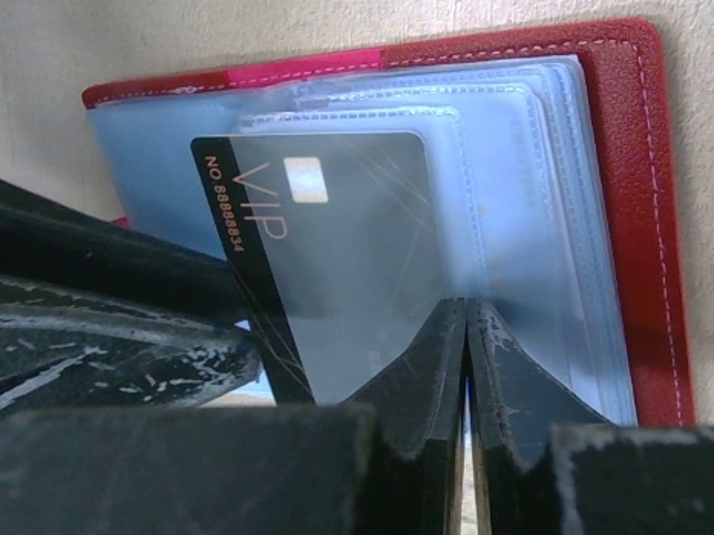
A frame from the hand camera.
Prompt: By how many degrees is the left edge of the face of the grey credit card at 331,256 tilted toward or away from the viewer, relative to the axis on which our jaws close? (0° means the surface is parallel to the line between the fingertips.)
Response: Away from the viewer by 14 degrees.

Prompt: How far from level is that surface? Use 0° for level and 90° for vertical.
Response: 10 degrees.

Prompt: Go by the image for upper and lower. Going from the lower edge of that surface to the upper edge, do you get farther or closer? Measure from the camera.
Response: Closer.

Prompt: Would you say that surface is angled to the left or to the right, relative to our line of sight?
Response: To the left.

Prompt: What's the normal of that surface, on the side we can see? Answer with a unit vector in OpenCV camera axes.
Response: (-0.39, 0.52, -0.76)

